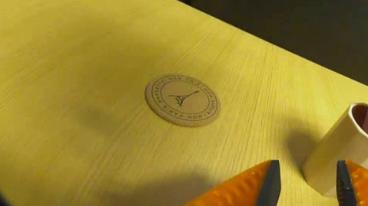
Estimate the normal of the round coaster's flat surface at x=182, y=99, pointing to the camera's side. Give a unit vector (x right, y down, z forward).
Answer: x=0.23, y=-0.67, z=-0.71
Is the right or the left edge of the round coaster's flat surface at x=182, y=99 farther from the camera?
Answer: The right edge.
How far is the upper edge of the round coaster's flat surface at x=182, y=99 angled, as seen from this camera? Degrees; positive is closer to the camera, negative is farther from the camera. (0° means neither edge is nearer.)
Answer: -44
